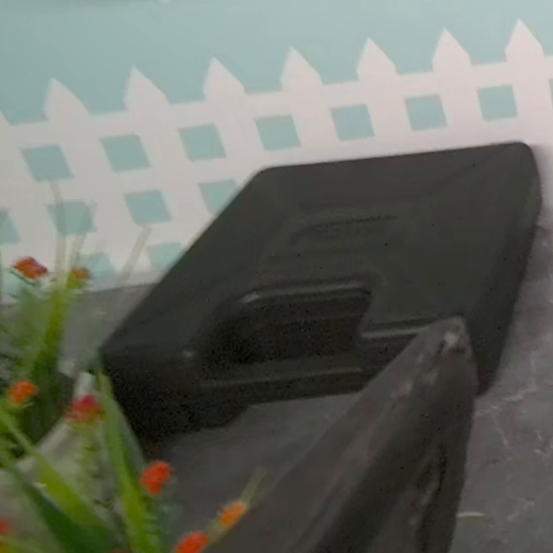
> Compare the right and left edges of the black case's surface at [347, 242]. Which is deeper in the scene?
the left edge
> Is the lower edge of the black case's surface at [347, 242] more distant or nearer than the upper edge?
nearer
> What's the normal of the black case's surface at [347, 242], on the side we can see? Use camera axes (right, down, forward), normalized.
x=-0.34, y=-0.76, z=-0.55
